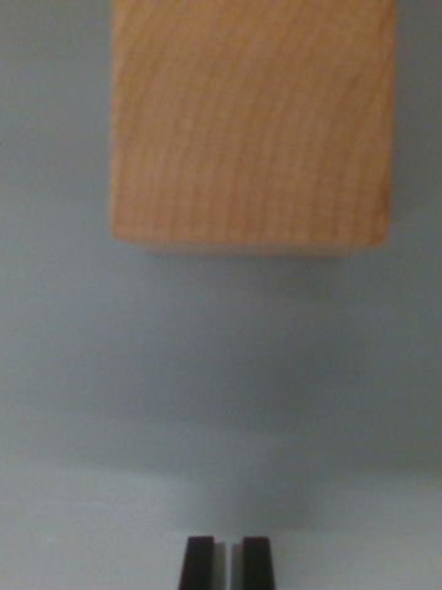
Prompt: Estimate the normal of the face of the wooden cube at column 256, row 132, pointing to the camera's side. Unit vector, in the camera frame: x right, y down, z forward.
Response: [-0.03, 0.04, -1.00]

